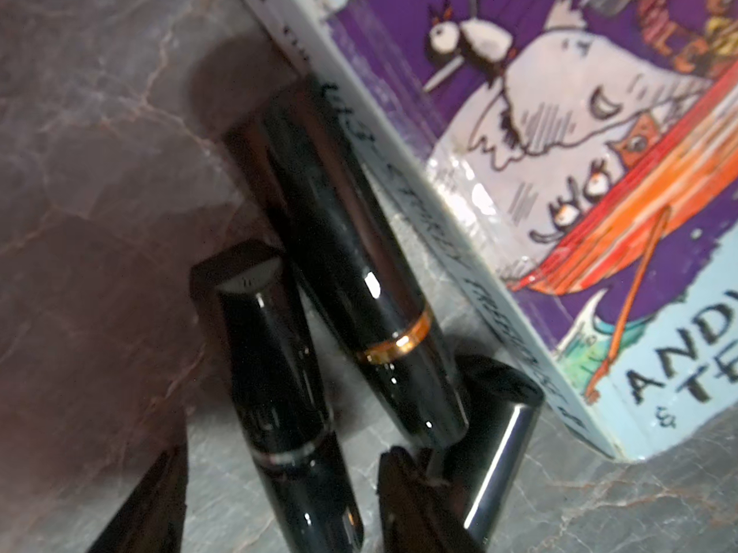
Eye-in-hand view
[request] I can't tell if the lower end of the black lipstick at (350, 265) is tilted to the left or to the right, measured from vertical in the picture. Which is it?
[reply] right
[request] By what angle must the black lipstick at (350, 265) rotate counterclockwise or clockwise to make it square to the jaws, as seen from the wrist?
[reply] turn it 32 degrees CW
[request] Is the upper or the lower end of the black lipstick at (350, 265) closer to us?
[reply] upper
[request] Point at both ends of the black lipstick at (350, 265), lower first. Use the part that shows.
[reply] (451, 444) and (259, 106)
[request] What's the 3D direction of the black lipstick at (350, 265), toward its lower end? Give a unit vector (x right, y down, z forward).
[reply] (0.45, 0.77, 0.45)
